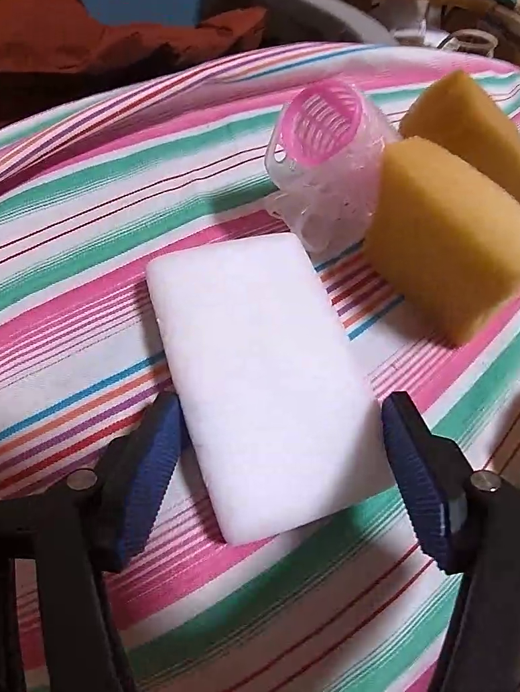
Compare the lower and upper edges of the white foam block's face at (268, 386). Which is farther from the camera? the upper edge
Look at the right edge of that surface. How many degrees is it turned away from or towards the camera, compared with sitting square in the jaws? away from the camera by 8°
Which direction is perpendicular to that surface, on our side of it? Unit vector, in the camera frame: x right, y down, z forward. (0.10, -0.34, -0.93)
